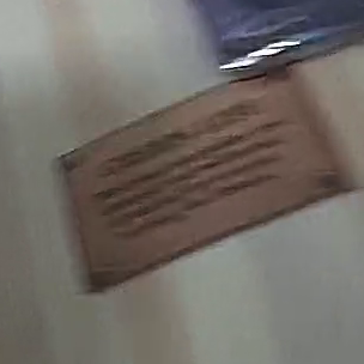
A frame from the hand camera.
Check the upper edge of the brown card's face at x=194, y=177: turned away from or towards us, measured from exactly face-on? away from us
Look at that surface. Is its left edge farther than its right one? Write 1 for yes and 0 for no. 1
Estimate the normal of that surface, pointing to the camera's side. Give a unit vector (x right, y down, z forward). [-0.33, -0.52, -0.79]
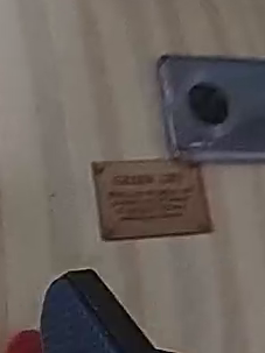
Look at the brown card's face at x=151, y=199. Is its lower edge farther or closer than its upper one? closer
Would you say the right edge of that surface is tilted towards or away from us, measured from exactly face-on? away from us
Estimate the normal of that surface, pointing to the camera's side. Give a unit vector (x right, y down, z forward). [0.34, -0.39, -0.86]
